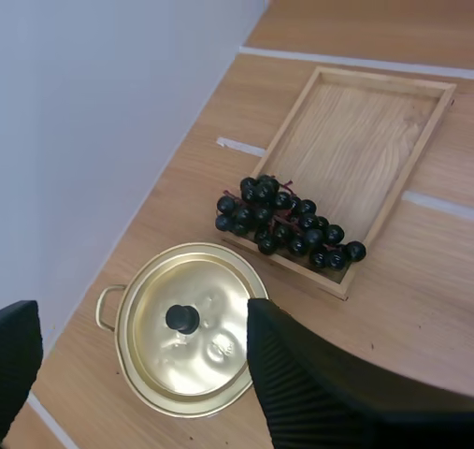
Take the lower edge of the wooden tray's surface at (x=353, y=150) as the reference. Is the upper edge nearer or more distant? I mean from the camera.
more distant

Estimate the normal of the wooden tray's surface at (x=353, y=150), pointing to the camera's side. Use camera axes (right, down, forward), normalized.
[-0.25, -0.36, -0.90]

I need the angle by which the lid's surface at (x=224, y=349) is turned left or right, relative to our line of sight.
left by 16 degrees

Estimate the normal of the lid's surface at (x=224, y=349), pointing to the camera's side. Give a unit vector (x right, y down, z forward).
[-0.25, -0.35, -0.90]

